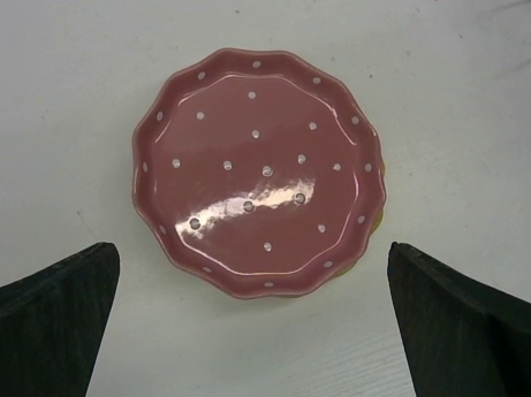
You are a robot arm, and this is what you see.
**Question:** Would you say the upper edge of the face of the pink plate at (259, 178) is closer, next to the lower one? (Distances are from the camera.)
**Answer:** nope

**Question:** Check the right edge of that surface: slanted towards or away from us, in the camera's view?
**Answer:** away from us

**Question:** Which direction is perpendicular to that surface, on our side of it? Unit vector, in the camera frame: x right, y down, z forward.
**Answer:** [0.18, -0.18, -0.97]

